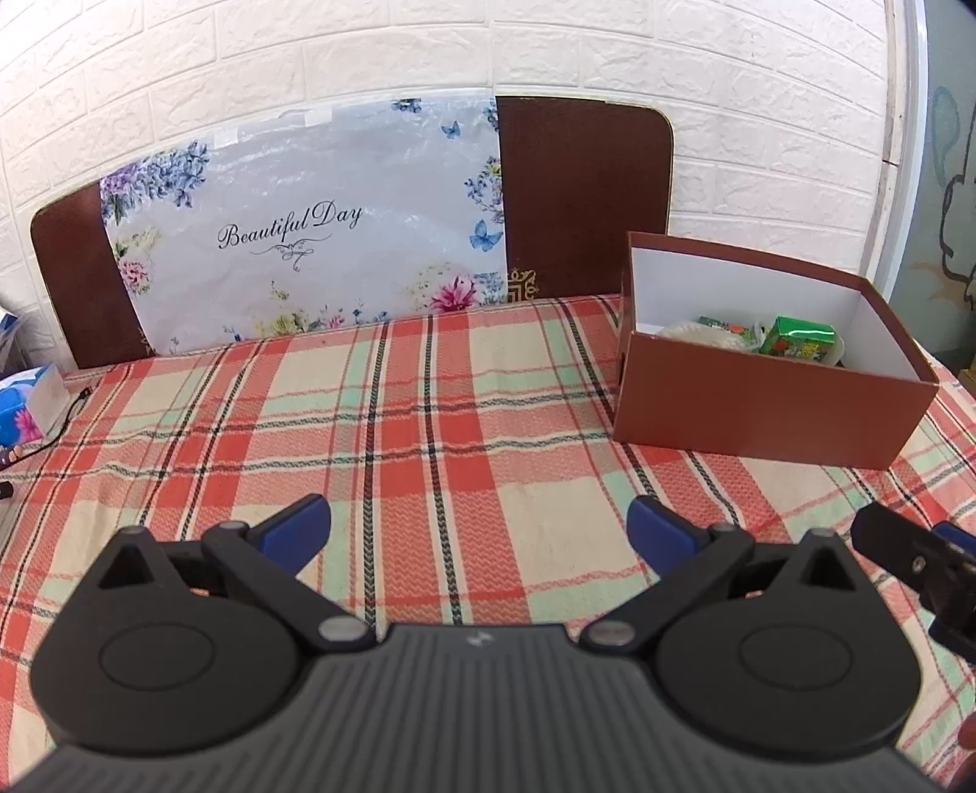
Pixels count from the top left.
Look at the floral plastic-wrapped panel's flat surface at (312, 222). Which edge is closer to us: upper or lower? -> Upper
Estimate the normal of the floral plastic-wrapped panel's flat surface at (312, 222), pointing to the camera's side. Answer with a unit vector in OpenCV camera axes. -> [0.16, 0.58, -0.80]
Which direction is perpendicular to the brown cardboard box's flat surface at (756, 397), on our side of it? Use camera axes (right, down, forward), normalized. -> [-0.25, 0.69, -0.68]
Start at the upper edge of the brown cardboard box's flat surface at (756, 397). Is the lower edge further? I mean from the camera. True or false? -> True
